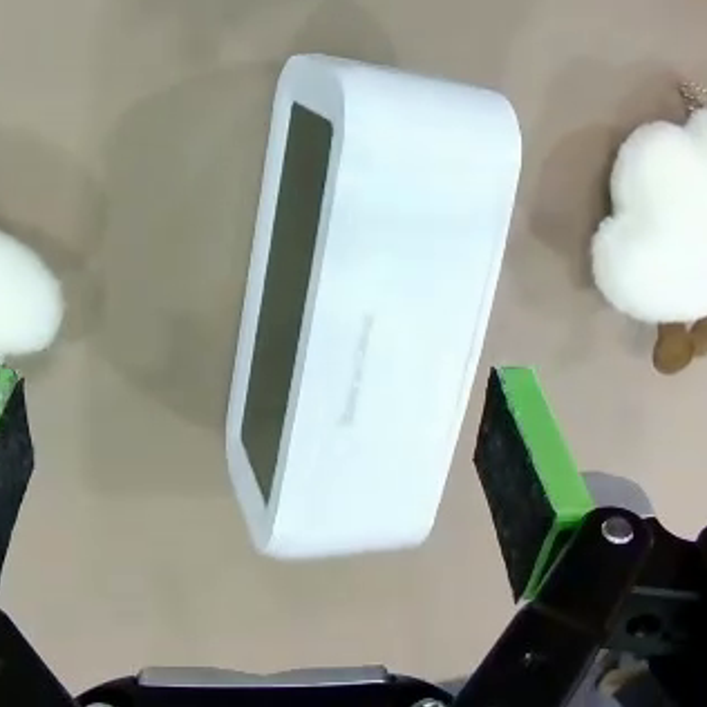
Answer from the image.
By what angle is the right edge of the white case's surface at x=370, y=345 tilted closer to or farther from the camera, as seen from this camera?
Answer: Farther by 17 degrees.
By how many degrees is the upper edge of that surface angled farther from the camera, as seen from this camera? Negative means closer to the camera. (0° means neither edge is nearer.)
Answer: -23
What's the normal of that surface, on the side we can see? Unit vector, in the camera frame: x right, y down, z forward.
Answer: [0.25, 0.38, -0.89]
